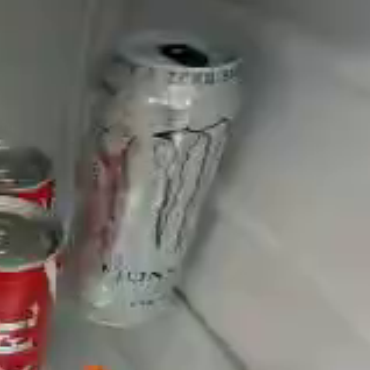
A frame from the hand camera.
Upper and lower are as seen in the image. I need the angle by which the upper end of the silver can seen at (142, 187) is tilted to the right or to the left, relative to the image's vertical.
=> 14° right
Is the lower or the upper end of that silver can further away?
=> lower
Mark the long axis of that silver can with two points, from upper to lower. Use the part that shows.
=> (178, 35) and (109, 324)
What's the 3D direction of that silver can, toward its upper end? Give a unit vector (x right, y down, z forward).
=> [0.21, -0.87, -0.44]
